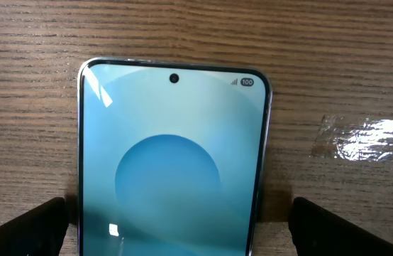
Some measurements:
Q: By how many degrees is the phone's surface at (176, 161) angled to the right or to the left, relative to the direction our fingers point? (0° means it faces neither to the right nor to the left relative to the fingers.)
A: 0°
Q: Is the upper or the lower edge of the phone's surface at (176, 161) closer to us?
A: upper
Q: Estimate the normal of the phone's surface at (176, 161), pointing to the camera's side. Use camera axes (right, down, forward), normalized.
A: [0.07, 0.13, -0.99]
